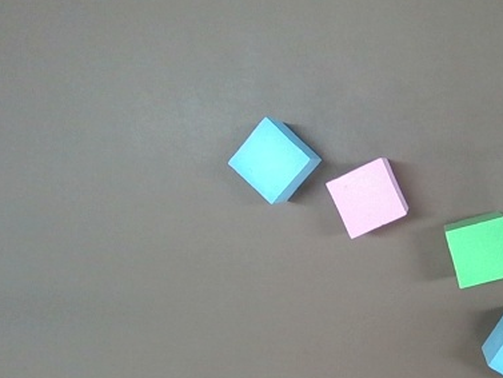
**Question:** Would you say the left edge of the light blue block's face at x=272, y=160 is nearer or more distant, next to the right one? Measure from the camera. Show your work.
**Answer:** Normal (right, down, forward): (-0.31, 0.05, -0.95)
Result: More distant.

